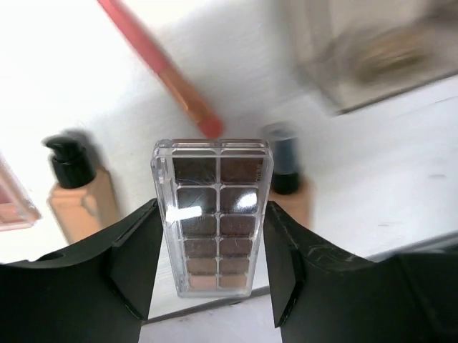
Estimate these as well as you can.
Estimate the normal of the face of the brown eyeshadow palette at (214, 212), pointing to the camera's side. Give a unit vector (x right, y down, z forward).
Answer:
x=0.02, y=0.60, z=-0.80
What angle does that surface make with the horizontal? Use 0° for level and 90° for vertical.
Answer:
6°
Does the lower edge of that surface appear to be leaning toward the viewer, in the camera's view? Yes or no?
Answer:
no
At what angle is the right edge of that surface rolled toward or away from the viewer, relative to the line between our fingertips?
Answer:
1° away
